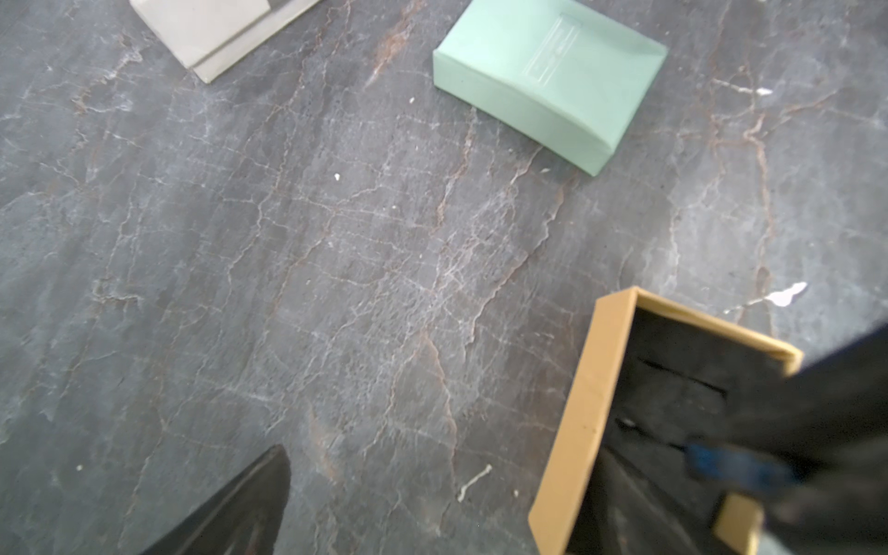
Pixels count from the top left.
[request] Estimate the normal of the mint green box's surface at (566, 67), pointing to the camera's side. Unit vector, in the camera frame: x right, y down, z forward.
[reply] (-0.02, -0.24, -0.97)
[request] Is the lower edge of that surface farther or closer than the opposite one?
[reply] Closer.
